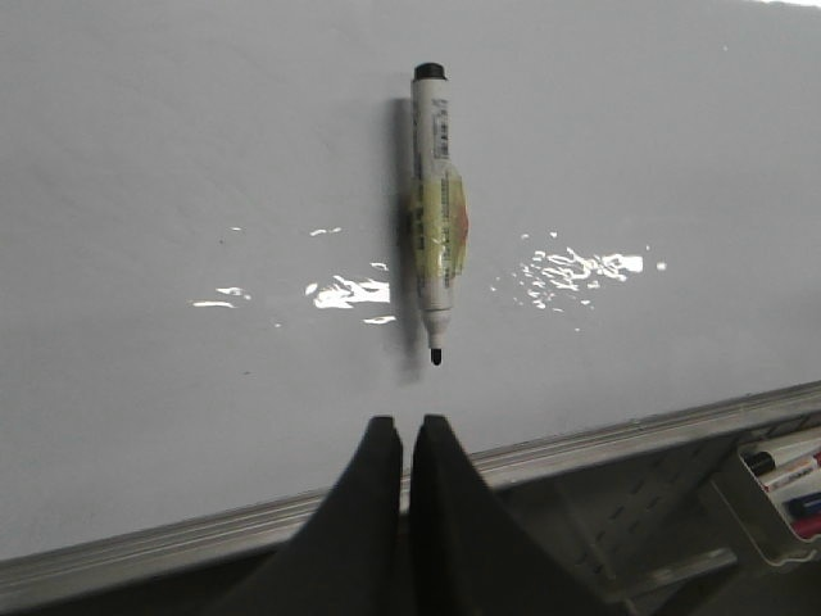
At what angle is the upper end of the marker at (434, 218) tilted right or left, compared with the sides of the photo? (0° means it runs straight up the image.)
Left by 2°
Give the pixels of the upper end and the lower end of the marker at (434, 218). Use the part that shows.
(430, 63) and (439, 365)
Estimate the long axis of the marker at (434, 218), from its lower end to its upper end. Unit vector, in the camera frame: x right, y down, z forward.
(-0.04, -0.99, -0.15)
